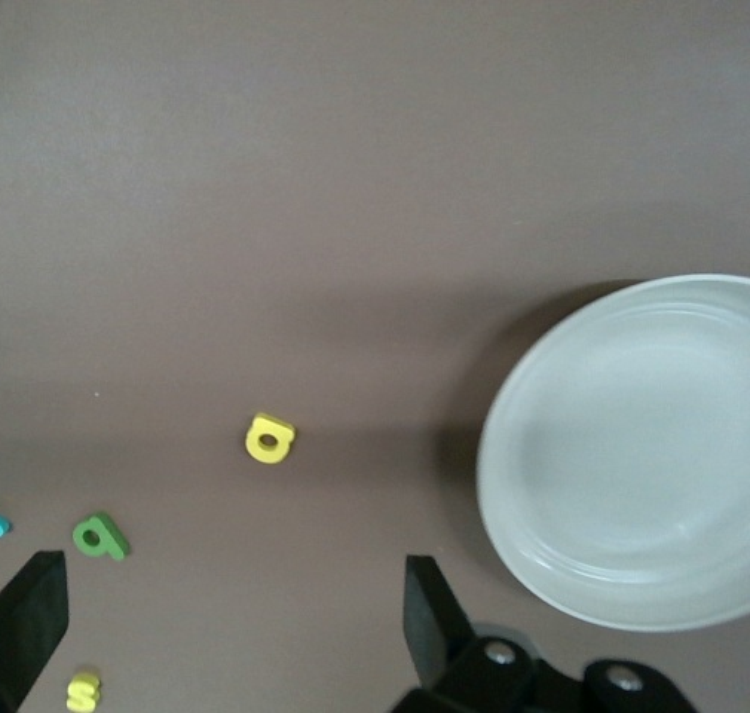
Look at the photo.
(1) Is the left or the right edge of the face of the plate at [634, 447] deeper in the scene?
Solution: Right
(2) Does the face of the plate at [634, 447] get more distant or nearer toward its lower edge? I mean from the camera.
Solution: More distant
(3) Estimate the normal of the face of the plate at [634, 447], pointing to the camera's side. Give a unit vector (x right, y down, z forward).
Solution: (0.11, 0.26, -0.96)
